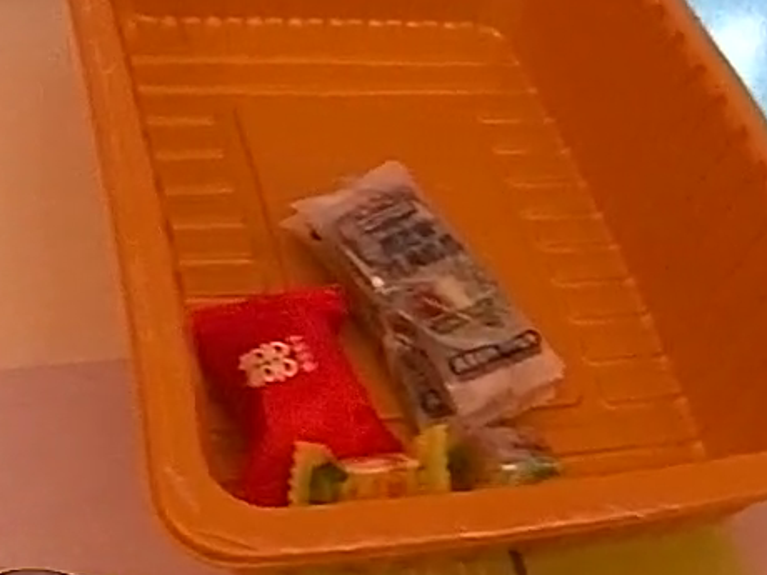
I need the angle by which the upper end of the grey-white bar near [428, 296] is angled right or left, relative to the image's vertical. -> 34° left
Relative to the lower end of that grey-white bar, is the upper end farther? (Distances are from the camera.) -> yes
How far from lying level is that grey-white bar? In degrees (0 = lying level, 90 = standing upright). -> 2°
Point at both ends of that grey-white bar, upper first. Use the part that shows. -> [336, 167] and [514, 429]
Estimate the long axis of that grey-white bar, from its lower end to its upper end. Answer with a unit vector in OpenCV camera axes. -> x=-0.54, y=-0.73, z=0.42
